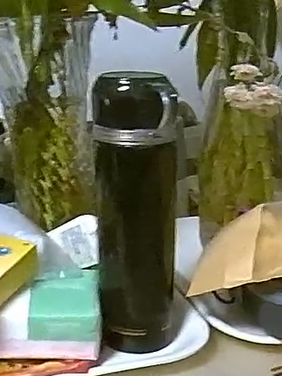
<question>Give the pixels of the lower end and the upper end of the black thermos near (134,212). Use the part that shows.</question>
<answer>(137,354) and (128,71)</answer>
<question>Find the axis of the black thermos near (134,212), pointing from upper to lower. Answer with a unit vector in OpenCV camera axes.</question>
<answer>x=0.01, y=0.96, z=0.29</answer>
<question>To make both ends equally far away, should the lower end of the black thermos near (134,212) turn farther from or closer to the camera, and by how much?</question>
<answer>Turn it closer to the camera by 21°.</answer>
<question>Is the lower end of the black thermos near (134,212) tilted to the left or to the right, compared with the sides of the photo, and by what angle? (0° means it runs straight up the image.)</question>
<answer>Right by 2°.</answer>
